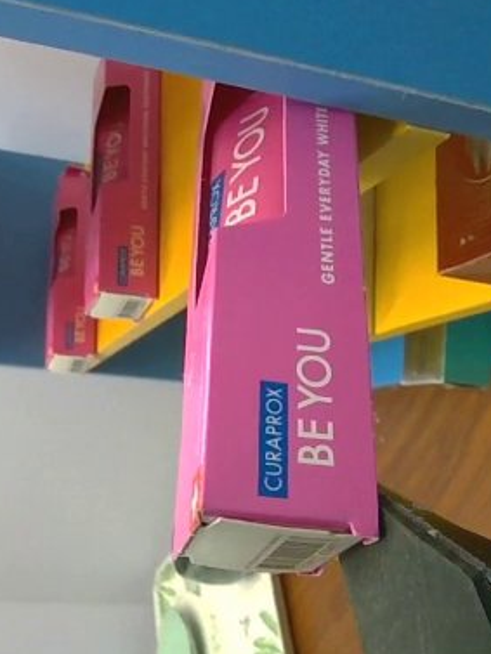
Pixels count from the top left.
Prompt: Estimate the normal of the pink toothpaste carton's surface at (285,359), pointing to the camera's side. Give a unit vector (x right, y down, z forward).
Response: [0.20, -0.50, -0.84]

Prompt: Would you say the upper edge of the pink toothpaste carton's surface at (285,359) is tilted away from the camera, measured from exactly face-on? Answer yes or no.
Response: Yes

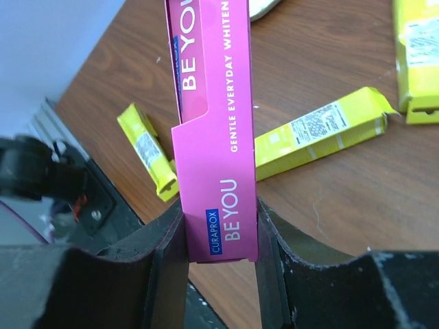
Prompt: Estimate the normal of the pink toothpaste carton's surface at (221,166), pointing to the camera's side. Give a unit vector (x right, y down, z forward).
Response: [0.01, 0.25, -0.97]

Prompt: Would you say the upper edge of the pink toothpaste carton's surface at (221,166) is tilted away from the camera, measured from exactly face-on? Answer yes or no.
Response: No

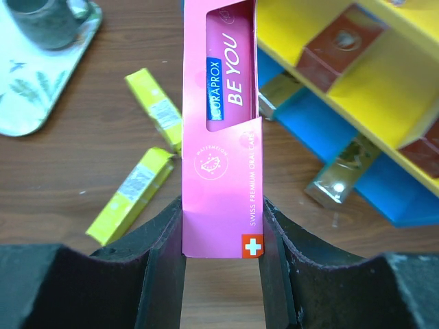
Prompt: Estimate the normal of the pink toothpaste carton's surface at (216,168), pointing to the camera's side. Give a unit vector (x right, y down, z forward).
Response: [-0.04, -0.13, -0.99]

